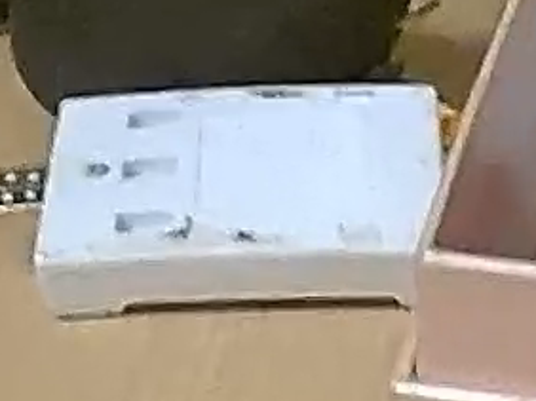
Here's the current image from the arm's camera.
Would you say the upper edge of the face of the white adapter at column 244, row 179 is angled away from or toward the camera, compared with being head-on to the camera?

Away from the camera.

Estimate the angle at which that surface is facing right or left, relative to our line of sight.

5° left.

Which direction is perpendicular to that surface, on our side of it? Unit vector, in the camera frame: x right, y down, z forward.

[-0.05, -0.69, -0.73]

